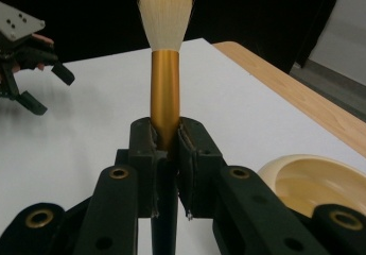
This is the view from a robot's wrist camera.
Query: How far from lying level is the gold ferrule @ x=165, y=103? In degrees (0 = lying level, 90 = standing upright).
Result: 50 degrees
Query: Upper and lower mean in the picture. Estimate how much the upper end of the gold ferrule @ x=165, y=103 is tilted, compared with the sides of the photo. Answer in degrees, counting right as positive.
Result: -1
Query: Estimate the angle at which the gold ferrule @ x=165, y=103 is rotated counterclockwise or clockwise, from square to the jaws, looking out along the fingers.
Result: Counterclockwise by 2 degrees
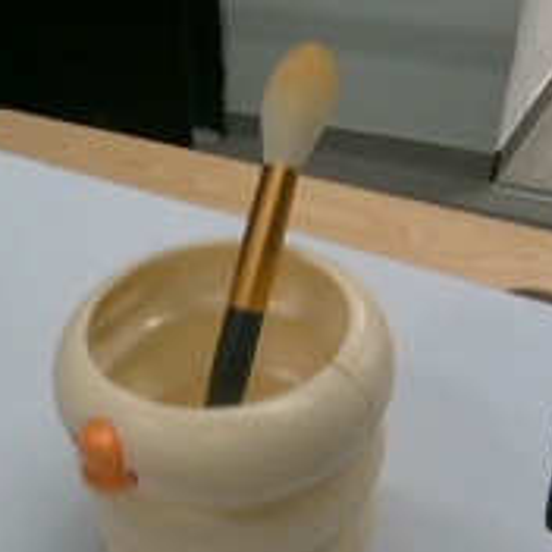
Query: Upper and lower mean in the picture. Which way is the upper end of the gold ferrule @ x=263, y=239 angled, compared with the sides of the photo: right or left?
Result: Right
